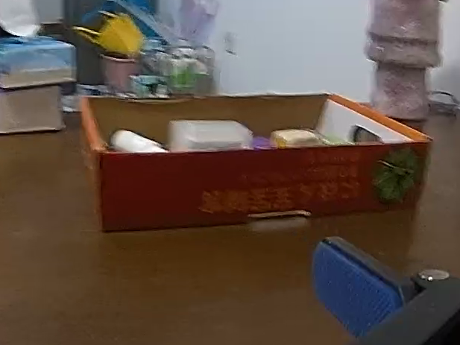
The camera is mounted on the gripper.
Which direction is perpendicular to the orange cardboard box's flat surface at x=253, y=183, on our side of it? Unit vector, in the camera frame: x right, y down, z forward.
(0.30, 0.36, -0.88)

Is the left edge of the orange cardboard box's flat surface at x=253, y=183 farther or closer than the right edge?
closer

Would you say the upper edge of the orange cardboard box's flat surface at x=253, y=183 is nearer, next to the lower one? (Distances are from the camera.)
yes

